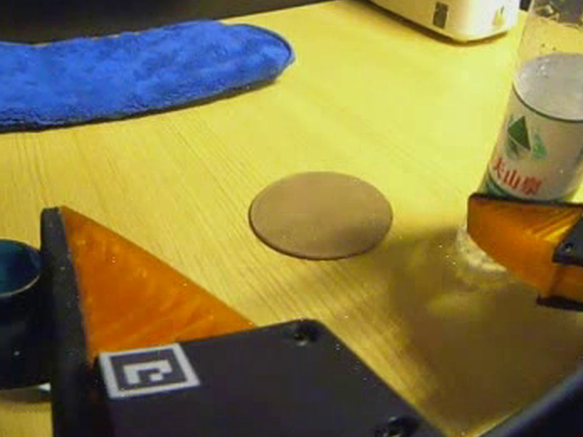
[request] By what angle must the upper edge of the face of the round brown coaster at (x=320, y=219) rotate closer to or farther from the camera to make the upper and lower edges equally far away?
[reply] Turn it 49 degrees closer to the camera.
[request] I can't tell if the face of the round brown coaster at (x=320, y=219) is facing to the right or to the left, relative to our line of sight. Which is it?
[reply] Right.
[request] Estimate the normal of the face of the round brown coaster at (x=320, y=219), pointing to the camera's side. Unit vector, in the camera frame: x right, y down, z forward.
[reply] [0.16, -0.75, -0.64]
